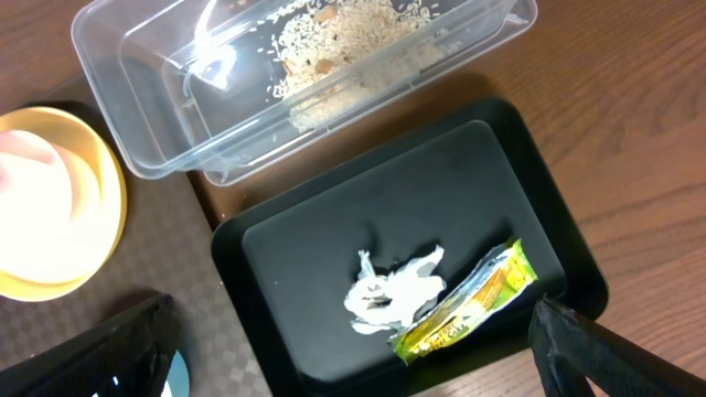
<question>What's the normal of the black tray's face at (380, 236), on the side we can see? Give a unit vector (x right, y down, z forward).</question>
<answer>x=-0.13, y=-0.04, z=-0.99</answer>
